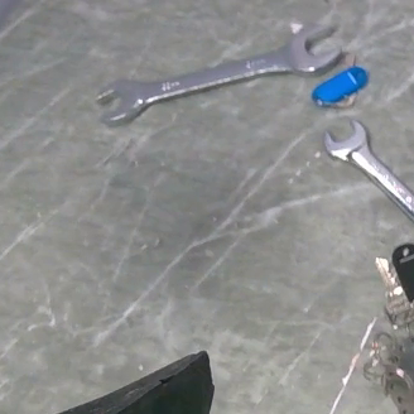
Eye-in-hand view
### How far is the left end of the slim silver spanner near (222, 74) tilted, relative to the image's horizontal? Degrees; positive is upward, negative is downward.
-14

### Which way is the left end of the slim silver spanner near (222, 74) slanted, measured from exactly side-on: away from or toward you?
away from me

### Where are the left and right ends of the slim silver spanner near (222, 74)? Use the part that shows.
(96, 107) and (339, 44)

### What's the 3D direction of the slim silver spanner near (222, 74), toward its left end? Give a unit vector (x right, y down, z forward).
(-0.88, 0.22, 0.41)

